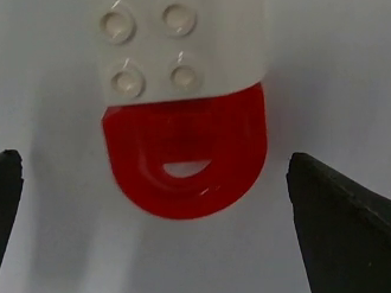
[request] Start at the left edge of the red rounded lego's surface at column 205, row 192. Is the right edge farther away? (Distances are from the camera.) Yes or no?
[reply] Yes.
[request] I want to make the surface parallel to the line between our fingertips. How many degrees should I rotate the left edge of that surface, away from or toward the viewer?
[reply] Turn it away from the viewer by 4°.
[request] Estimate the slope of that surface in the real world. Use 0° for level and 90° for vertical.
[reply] 8°.
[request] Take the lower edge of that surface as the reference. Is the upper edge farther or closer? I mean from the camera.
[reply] Closer.
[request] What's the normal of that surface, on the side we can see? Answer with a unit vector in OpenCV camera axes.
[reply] [0.11, 0.47, -0.88]
